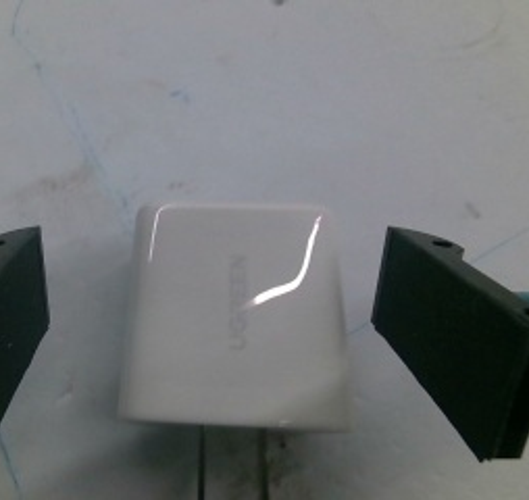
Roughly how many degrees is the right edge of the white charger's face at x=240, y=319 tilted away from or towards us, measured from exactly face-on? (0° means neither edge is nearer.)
8 degrees away

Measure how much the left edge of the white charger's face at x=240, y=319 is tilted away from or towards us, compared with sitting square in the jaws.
1 degree away

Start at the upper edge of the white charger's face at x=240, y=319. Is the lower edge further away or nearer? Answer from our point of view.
nearer

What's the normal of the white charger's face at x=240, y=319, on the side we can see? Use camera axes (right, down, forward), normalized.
[0.17, -0.41, -0.90]

